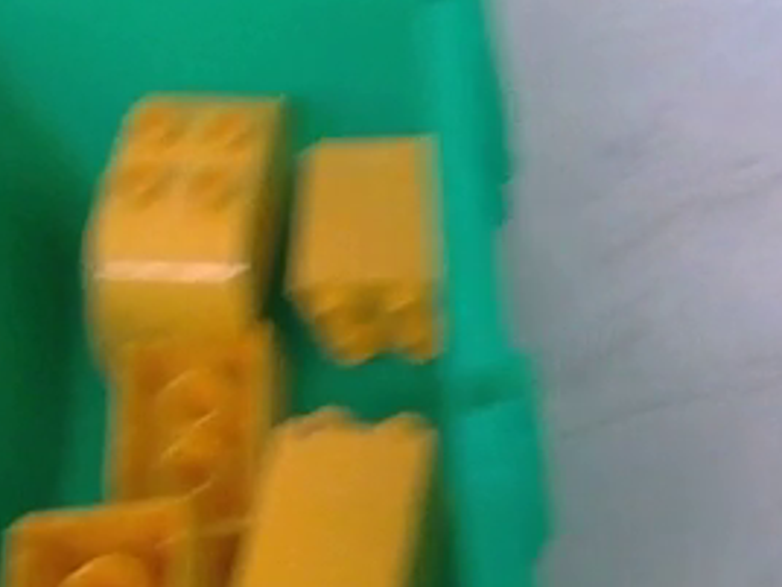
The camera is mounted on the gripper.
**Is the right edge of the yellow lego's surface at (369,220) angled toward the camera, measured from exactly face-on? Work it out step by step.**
Normal (right, down, forward): x=-0.22, y=-0.51, z=-0.83
Result: yes

